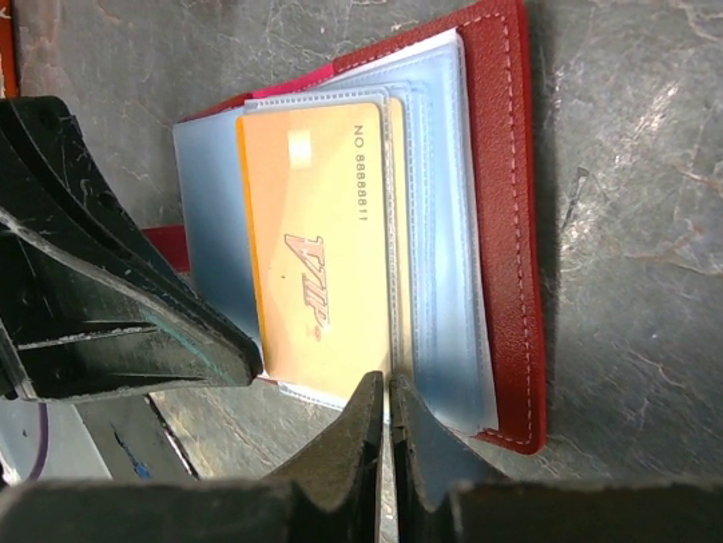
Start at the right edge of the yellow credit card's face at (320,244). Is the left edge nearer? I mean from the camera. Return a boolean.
false

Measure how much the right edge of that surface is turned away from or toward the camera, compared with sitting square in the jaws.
37° toward

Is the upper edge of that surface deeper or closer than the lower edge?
closer

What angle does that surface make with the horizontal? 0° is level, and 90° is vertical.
7°

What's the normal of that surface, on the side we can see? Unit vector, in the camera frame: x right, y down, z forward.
(-0.64, 0.20, -0.75)

